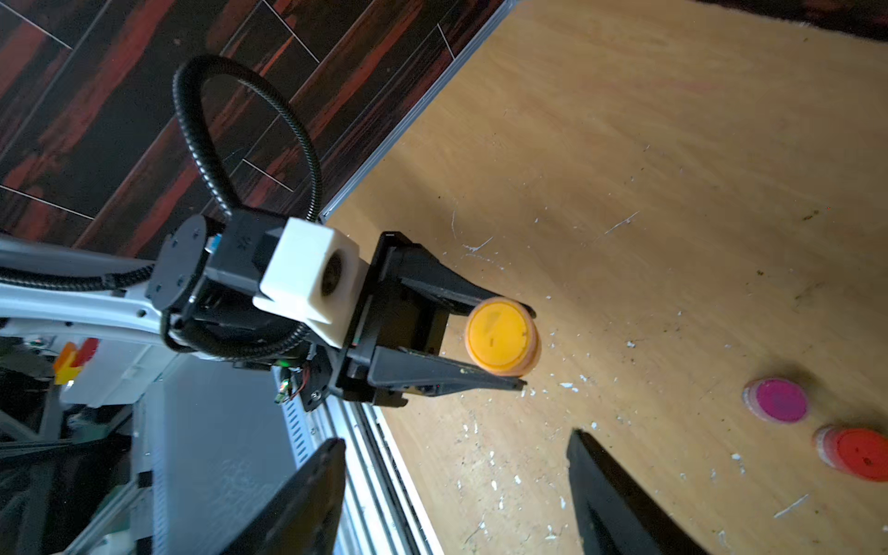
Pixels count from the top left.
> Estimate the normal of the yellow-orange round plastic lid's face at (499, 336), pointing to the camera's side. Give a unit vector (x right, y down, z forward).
[-0.41, -0.22, -0.88]
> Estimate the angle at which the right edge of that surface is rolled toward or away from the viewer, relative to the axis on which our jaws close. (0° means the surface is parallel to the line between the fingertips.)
23 degrees toward the viewer
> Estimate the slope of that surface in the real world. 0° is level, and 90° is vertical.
8 degrees
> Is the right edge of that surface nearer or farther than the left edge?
Nearer
